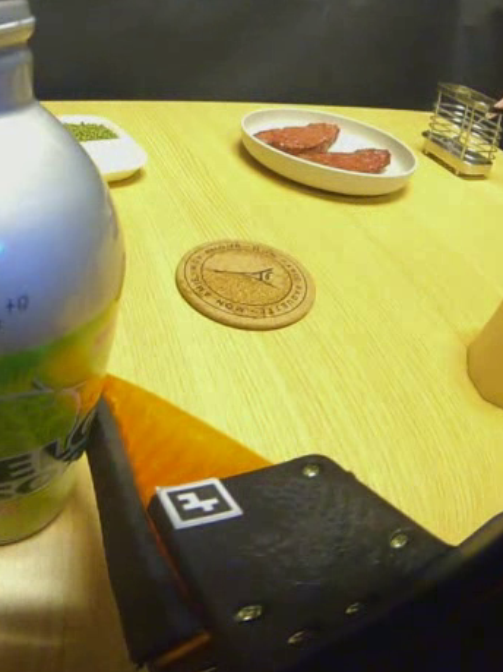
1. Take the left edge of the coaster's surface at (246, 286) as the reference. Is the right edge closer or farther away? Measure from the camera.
Farther away.
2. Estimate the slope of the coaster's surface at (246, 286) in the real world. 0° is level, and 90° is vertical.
2 deg.
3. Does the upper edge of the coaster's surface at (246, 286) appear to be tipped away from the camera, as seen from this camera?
Yes.
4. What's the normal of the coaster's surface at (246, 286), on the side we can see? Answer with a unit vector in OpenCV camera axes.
x=0.29, y=-0.65, z=-0.70
